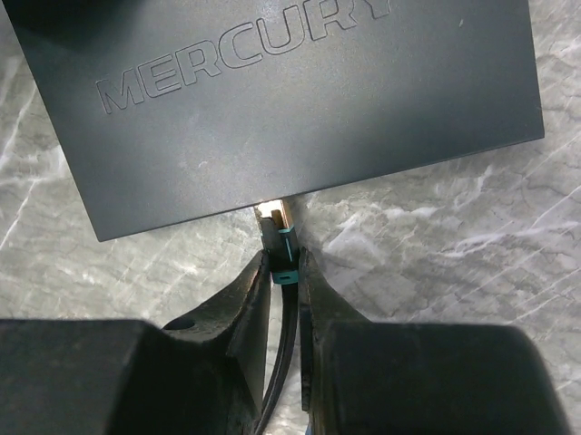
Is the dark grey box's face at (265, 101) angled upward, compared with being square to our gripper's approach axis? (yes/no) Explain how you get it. Normal (right, down, forward): [-0.20, 0.28, -0.94]
Fingers: [0.02, -0.77, 0.64]
Result: Yes
